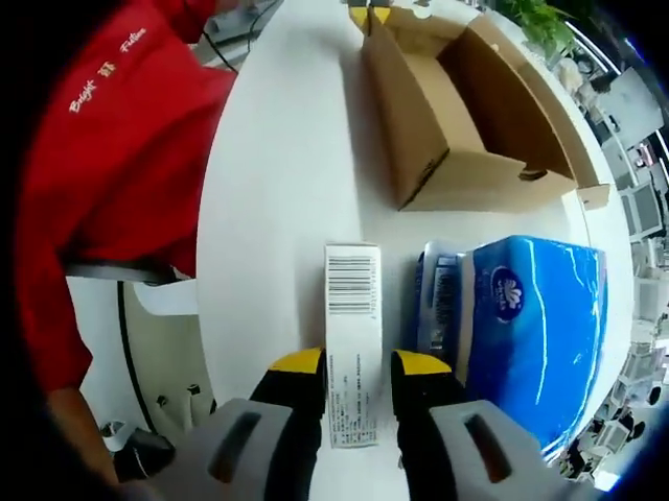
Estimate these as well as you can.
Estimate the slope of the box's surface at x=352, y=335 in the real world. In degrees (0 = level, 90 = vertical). 3 deg.
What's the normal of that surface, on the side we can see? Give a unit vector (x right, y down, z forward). x=-0.03, y=-0.16, z=-0.99
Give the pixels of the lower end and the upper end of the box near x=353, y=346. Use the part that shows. x=353, y=447 and x=353, y=243
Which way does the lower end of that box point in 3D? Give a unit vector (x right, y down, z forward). x=-0.01, y=0.99, z=-0.16
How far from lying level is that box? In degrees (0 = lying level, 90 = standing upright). 1 deg.
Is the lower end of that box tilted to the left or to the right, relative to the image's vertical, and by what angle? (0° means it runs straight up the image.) 0 deg.
